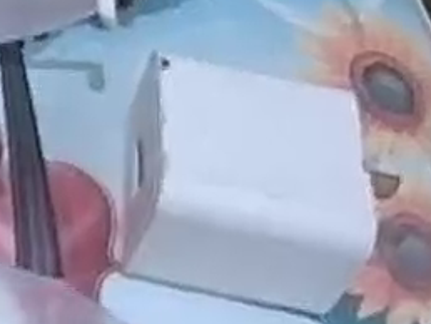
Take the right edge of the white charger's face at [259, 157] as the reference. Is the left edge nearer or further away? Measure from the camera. Nearer
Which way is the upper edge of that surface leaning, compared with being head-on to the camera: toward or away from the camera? Away from the camera
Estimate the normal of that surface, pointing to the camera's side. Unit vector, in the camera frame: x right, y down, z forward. (0.36, -0.60, -0.72)
